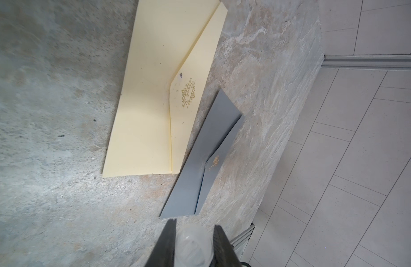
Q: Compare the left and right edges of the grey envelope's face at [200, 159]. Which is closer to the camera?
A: Left.
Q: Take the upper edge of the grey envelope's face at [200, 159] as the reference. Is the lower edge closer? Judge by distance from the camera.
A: No.
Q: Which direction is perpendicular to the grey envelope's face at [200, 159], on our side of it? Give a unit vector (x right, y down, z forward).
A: [0.71, 0.32, -0.63]
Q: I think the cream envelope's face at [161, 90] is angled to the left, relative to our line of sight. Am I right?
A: No.
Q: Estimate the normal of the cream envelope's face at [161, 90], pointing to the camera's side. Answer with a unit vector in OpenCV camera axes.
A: [0.70, 0.31, -0.64]
